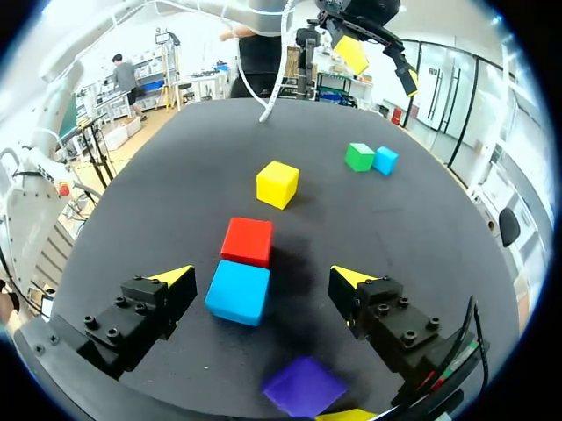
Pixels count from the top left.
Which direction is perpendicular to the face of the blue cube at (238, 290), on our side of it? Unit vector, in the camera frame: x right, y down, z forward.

x=0.07, y=-0.70, z=-0.71

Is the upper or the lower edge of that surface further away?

upper

